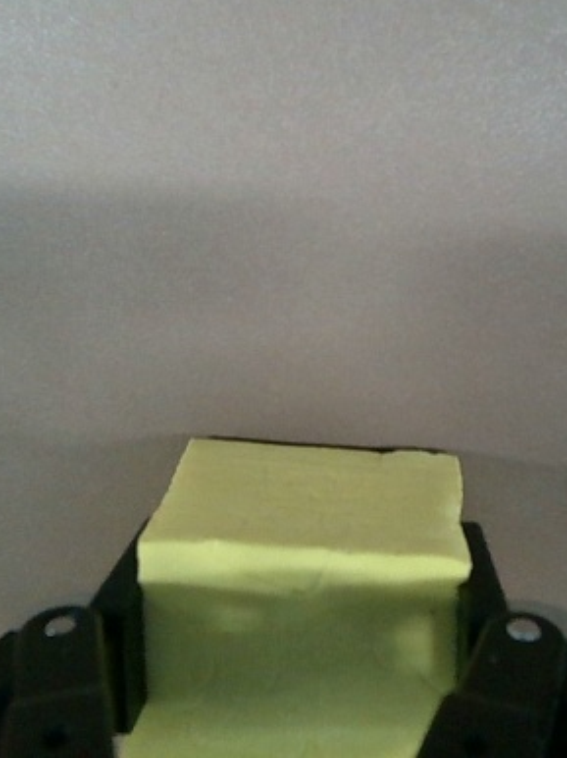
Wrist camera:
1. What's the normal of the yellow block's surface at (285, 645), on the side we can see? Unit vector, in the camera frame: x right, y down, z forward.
[-0.06, 0.21, -0.98]
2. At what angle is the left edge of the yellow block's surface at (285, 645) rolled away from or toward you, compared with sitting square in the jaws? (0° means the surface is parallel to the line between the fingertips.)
Toward by 2 deg
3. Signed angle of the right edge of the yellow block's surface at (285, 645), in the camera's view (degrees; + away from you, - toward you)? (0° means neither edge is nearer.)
-3
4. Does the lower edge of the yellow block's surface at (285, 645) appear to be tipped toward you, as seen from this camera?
No
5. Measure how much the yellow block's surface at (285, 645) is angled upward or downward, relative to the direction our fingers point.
Down by 1 deg
